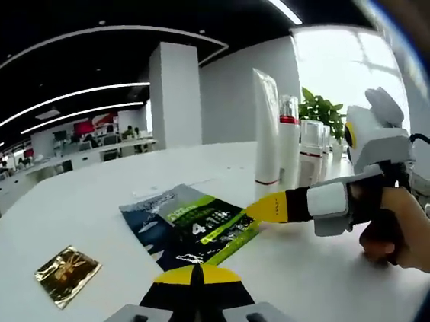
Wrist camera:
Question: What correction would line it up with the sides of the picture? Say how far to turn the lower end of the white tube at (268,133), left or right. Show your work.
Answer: Ends: lower (265,199); upper (262,68)
Result: turn it left by 1°

